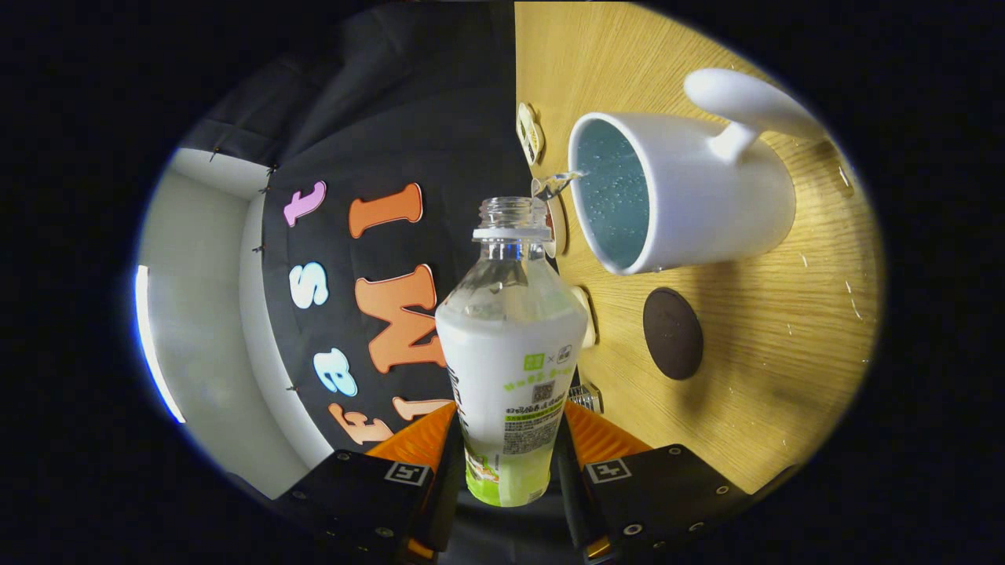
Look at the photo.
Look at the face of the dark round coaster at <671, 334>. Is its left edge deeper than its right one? yes
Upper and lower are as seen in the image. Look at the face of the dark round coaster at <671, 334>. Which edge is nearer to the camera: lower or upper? upper
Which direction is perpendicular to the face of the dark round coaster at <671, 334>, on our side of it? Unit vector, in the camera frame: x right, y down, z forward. x=-0.98, y=0.19, z=-0.02
